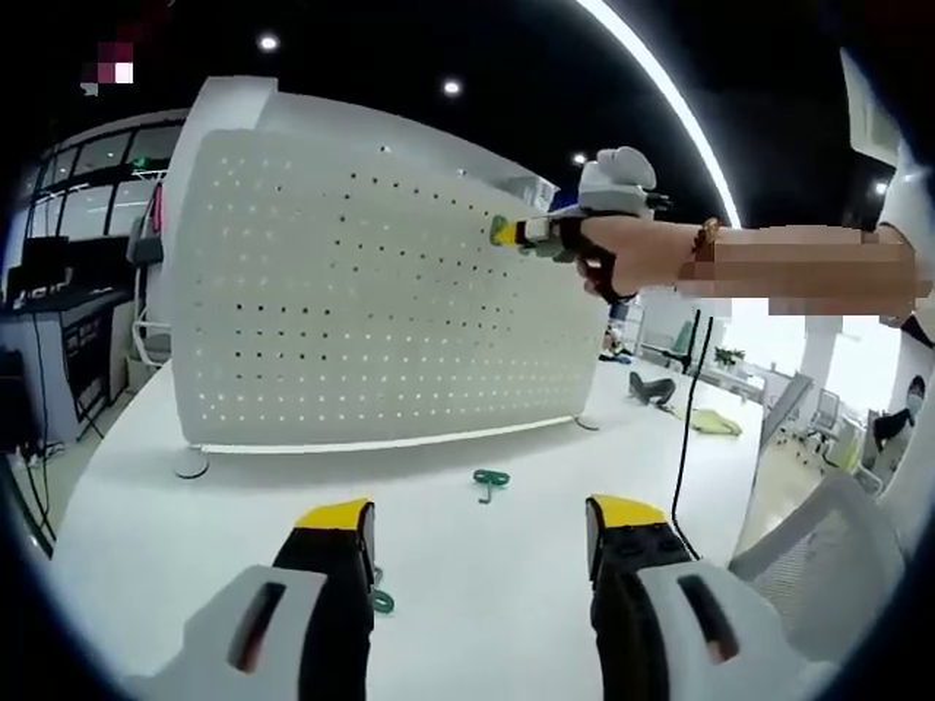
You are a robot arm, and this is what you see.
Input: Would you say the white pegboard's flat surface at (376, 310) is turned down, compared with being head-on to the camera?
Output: yes
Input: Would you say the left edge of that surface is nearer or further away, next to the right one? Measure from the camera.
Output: nearer
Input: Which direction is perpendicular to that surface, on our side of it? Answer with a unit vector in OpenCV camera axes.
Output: [0.52, 0.28, -0.81]
